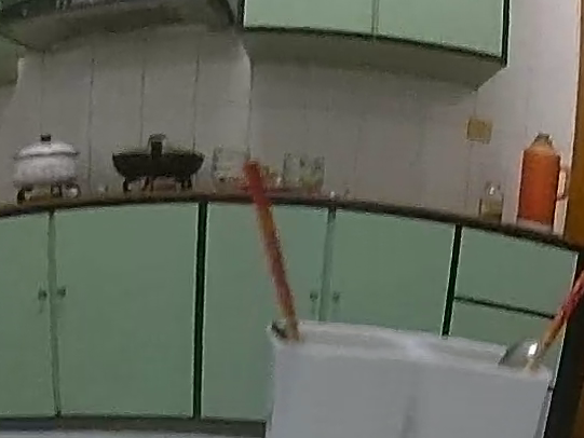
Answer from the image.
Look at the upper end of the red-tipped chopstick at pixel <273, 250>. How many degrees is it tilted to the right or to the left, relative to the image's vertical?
Left by 14°.
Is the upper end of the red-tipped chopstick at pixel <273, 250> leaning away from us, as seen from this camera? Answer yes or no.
No.
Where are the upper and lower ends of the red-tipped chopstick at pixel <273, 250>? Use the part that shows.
<250, 159> and <295, 341>
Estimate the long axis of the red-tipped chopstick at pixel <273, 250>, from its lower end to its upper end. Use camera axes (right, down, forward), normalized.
(-0.18, -0.91, -0.38)
